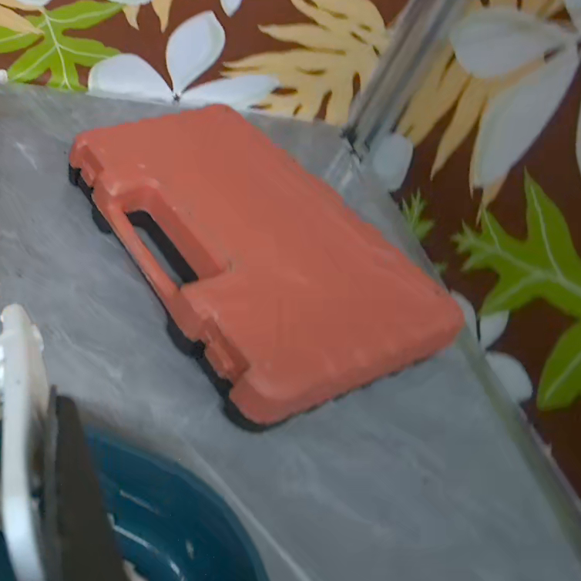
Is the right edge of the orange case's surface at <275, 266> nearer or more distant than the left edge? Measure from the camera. More distant.
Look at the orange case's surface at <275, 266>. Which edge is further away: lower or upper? Upper.
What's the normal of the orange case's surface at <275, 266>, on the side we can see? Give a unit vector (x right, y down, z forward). [0.39, -0.62, -0.68]
